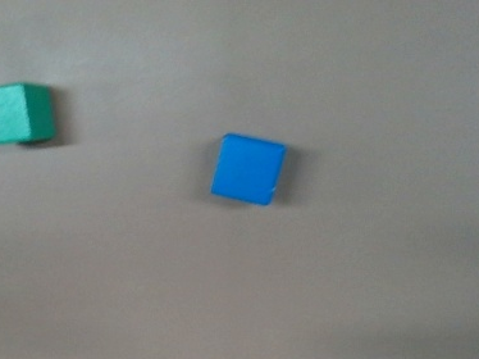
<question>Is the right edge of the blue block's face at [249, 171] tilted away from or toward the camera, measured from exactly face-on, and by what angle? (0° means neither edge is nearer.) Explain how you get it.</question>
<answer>Normal (right, down, forward): (-0.11, 0.09, -0.99)
Result: Toward the camera by 5 degrees</answer>
